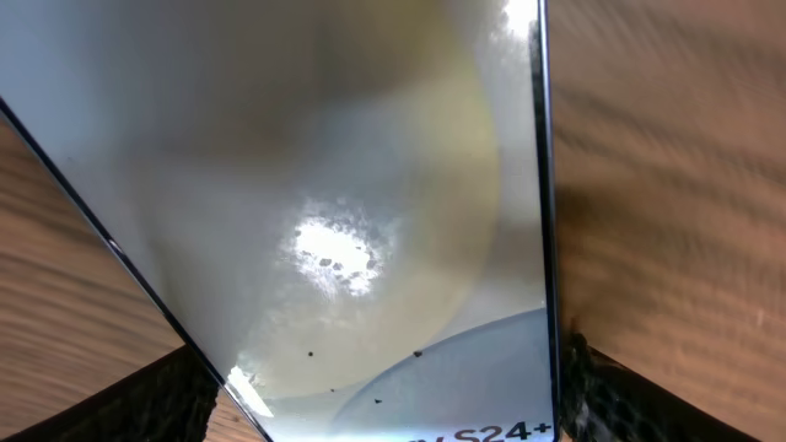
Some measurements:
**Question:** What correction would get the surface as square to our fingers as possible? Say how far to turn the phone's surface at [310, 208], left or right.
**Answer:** 0°

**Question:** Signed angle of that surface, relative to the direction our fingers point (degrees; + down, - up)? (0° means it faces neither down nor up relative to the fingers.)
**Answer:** 3

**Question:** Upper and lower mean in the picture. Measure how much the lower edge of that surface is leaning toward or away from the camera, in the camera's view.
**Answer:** Away from the camera by 28°

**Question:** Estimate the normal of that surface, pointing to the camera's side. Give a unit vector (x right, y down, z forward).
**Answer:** (0.00, 0.49, -0.87)

